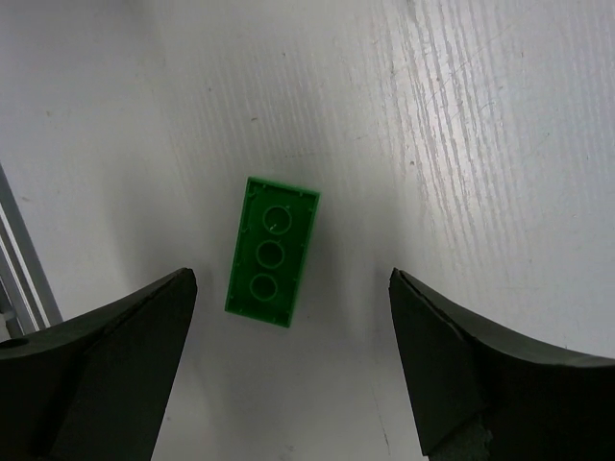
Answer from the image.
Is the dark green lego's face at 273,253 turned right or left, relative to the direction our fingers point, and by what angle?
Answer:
Left by 13 degrees.
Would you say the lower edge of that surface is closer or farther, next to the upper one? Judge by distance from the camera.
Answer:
Farther.
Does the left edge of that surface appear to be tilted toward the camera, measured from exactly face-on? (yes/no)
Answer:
No.
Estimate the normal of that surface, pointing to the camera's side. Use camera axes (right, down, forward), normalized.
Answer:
x=-0.17, y=0.15, z=-0.97
